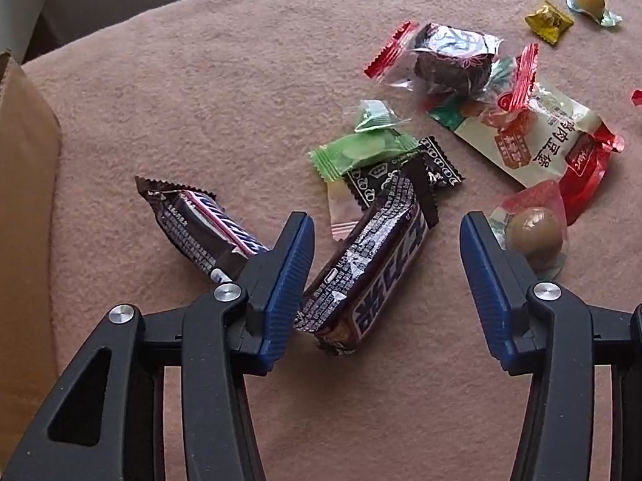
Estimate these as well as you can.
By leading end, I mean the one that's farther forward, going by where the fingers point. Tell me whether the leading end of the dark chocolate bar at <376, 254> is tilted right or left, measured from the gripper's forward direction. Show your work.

Ends: upper <431, 161>; lower <319, 344>
Axis, lower to upper (right, down, forward): x=0.55, y=-0.78, z=0.28
Fingers: x=0.15, y=-0.55, z=0.82
Result: right

